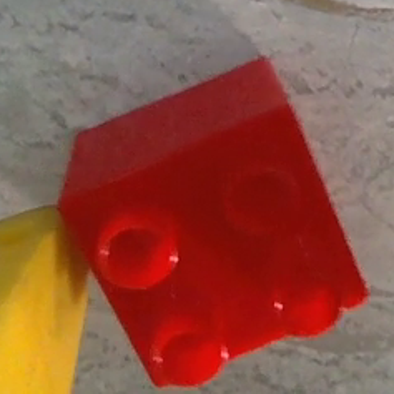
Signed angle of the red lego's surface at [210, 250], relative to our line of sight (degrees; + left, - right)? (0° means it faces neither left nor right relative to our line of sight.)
-2
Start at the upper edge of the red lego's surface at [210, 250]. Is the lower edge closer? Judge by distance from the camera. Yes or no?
no
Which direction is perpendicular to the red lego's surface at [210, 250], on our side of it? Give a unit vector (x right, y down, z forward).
(0.01, 0.41, -0.91)
